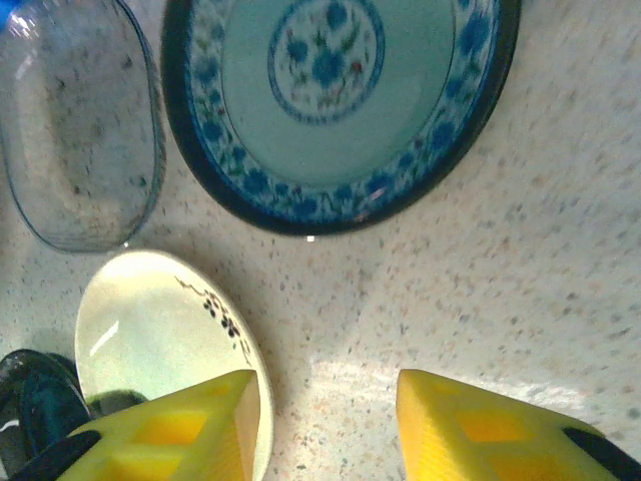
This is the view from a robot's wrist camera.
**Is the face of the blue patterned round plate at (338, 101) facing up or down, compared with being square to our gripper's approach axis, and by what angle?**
Up by 19 degrees

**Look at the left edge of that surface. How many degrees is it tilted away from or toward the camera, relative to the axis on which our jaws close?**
Away by 27 degrees

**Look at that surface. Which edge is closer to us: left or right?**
Right

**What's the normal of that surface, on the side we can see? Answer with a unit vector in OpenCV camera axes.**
x=-0.46, y=0.11, z=-0.88

